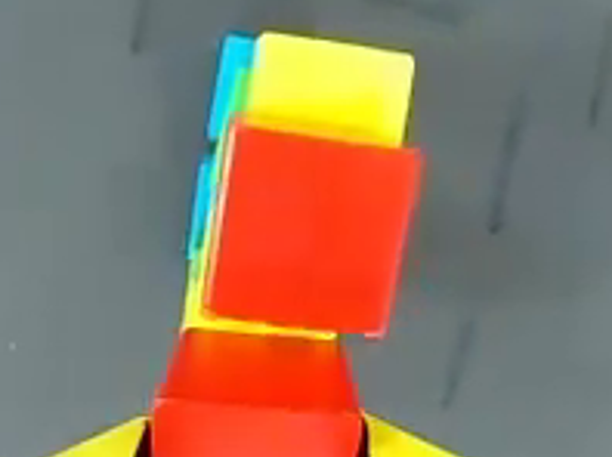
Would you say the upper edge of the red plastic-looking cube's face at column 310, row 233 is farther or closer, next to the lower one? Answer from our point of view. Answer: closer
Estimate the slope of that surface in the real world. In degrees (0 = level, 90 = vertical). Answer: 7°
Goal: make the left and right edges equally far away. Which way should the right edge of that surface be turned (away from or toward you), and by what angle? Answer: turn it toward me by 8°
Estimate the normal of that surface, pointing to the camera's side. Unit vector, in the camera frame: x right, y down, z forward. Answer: x=0.12, y=0.34, z=-0.93
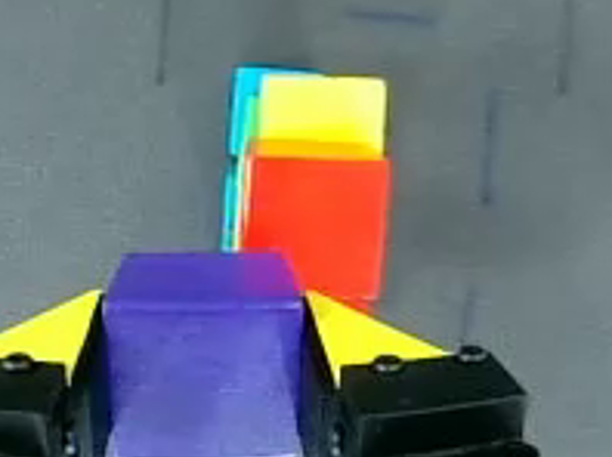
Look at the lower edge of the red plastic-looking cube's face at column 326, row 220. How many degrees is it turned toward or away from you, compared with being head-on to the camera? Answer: away by 17°
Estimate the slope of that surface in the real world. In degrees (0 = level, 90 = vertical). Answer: 4°
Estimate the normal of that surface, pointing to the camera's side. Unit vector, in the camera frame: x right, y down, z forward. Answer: x=0.08, y=0.31, z=-0.95
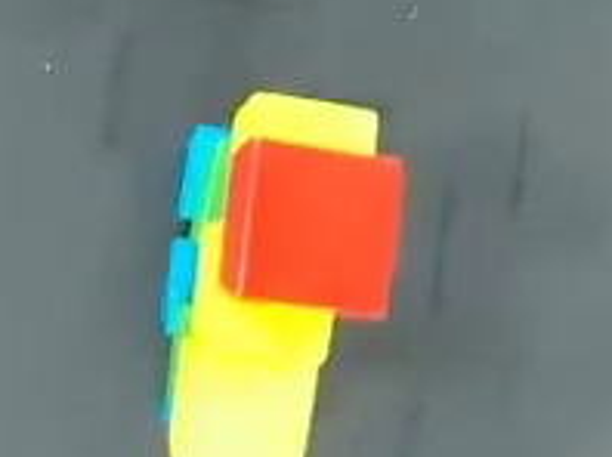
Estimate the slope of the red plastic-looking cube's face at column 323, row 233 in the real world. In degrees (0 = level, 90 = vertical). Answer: 2°
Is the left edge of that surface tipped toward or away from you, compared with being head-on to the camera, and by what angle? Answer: toward by 13°
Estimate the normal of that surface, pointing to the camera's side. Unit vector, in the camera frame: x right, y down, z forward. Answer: x=0.20, y=-0.01, z=-0.98
